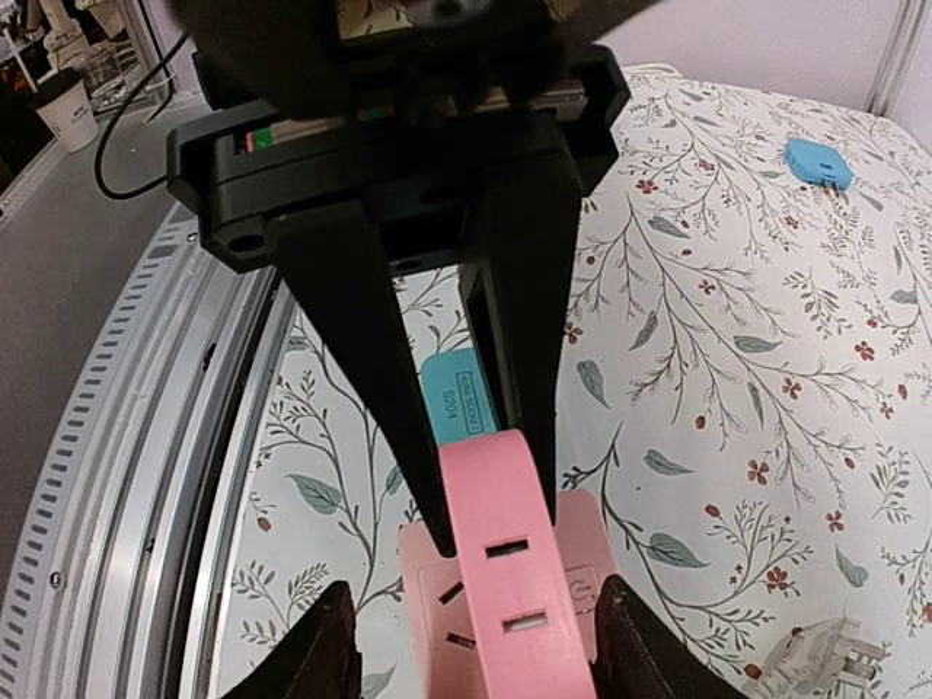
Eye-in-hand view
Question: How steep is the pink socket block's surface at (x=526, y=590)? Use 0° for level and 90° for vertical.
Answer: 3 degrees

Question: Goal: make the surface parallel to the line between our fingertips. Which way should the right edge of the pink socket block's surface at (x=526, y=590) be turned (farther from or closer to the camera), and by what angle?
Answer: turn it 5 degrees farther from the camera

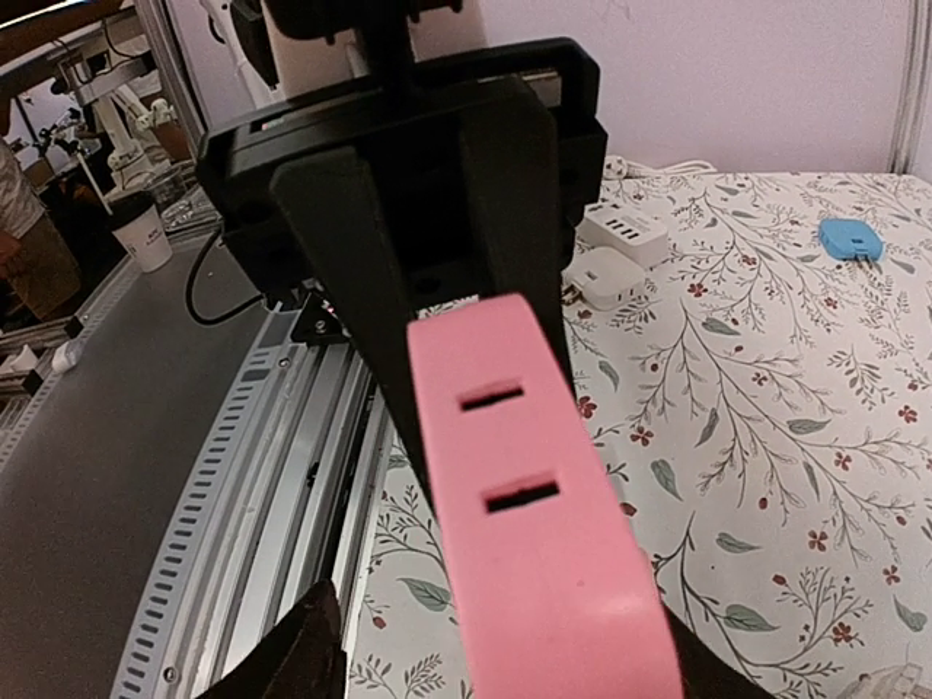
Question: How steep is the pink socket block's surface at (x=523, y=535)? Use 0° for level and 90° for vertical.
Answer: 1 degree

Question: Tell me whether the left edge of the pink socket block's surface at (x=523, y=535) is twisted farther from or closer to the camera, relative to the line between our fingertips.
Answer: farther

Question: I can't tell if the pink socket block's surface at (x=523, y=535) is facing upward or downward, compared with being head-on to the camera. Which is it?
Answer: up

